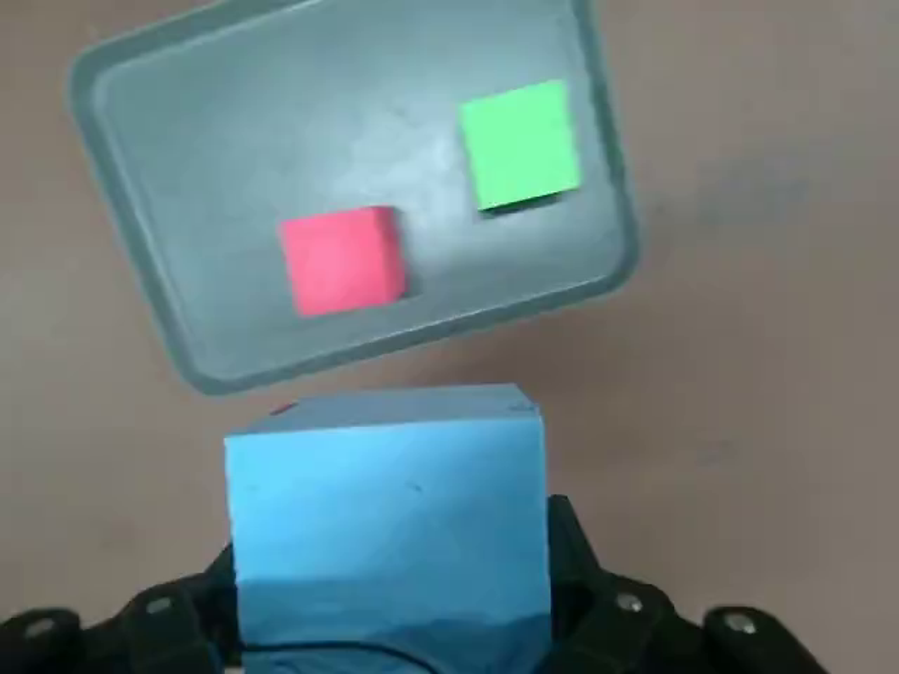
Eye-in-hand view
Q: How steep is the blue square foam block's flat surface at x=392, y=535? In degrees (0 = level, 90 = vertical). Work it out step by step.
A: Normal (right, down, forward): (-0.01, -0.01, -1.00)
Up: (-0.05, 0.22, -0.97)
Result: 13°
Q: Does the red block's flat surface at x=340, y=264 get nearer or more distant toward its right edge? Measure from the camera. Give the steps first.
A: Normal (right, down, forward): (-0.07, 0.22, -0.97)
Result: Nearer
